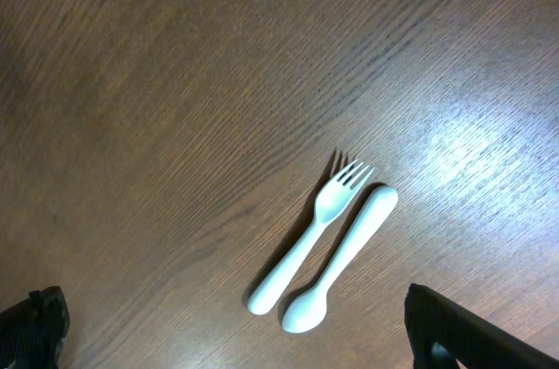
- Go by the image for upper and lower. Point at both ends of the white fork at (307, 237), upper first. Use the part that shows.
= (360, 161) and (254, 314)
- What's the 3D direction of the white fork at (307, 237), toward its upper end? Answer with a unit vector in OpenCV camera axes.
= x=0.51, y=-0.83, z=-0.22
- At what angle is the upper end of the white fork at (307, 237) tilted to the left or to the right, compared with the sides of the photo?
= 35° right
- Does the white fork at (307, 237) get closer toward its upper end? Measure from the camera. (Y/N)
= Y
